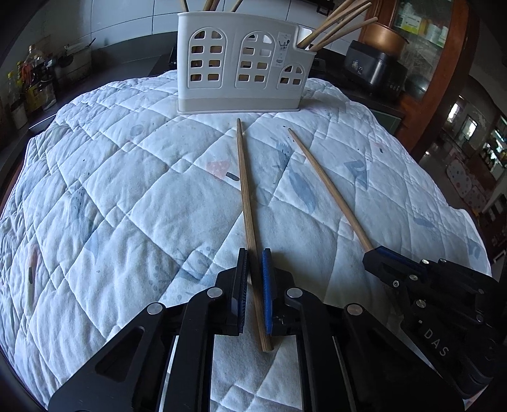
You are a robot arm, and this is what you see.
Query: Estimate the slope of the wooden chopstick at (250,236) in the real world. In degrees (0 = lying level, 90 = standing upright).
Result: 0°
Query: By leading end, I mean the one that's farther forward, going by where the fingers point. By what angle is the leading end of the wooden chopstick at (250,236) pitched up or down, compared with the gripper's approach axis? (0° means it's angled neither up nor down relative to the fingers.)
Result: 38° up
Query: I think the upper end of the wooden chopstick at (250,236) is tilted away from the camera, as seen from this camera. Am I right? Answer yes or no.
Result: yes
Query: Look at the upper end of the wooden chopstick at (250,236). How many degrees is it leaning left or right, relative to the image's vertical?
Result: 7° left
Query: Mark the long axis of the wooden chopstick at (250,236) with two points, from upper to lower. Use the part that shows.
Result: (237,118) and (265,351)
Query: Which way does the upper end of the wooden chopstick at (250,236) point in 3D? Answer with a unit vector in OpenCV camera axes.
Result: x=-0.11, y=-0.80, z=0.59
